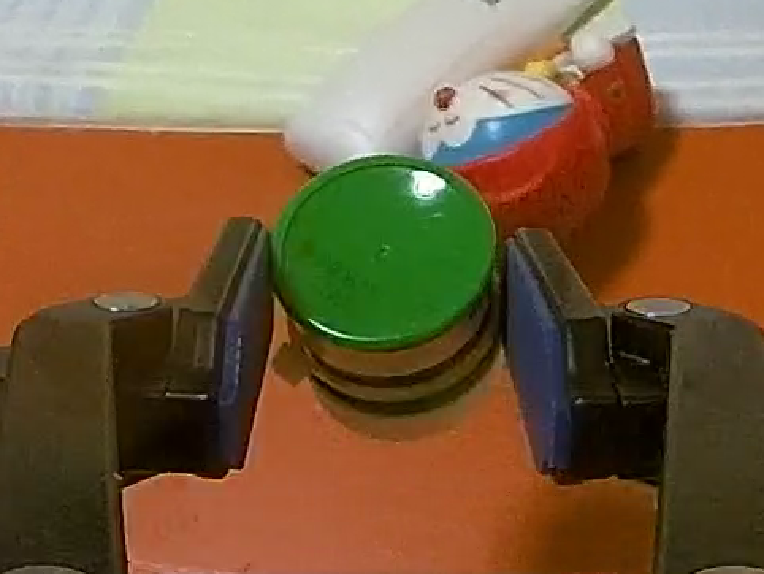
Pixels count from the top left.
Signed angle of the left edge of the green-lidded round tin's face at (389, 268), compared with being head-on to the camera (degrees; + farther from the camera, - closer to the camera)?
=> 8
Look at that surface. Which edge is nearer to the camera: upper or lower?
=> lower
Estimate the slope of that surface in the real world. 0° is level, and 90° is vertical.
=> 2 degrees
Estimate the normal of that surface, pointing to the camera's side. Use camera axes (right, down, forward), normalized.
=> (-0.12, -0.55, -0.82)
